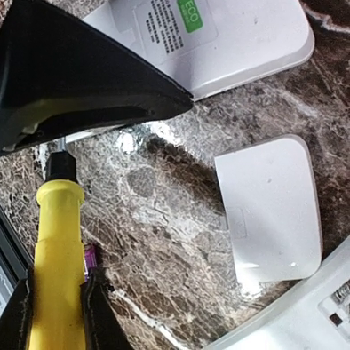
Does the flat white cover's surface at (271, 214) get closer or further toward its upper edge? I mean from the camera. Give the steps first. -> Normal (right, down, forward): [-0.45, 0.20, -0.87]
Result: Closer.
